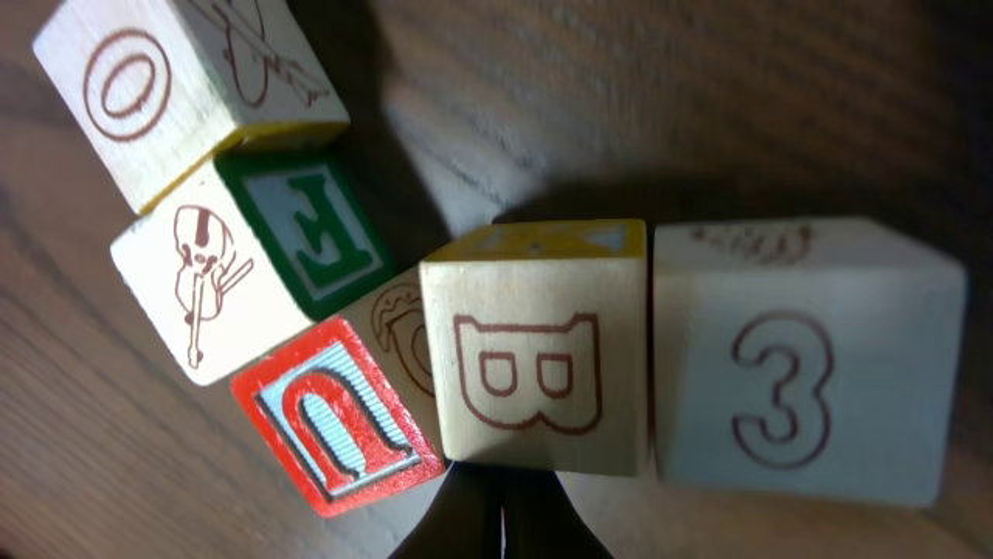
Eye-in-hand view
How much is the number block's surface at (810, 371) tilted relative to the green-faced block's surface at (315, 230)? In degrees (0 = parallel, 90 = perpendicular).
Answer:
79°
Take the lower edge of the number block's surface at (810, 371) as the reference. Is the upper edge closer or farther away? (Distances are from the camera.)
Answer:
closer
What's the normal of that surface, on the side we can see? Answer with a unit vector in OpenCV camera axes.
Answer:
(-0.28, 0.27, -0.92)
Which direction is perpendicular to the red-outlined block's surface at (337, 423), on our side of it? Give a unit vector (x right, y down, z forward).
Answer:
(-0.29, 0.25, -0.92)
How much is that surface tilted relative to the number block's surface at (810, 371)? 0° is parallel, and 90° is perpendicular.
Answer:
1°
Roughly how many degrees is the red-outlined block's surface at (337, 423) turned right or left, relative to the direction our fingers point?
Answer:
17° left
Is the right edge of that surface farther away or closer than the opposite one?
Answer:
closer
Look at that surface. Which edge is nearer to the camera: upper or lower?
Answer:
upper
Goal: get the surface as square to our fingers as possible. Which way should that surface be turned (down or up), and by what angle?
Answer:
turn it 9° down
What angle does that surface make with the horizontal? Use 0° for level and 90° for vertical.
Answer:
2°
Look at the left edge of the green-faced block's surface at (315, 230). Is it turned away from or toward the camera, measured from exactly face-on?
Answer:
toward
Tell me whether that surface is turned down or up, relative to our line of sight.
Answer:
up
